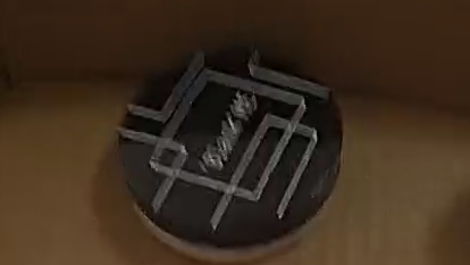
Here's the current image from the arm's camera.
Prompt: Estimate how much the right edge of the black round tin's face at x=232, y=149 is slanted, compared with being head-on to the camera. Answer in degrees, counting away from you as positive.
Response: -1

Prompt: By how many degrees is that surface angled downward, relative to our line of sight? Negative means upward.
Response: -32

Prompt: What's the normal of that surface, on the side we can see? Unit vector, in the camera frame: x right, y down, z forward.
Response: (-0.01, -0.55, -0.84)

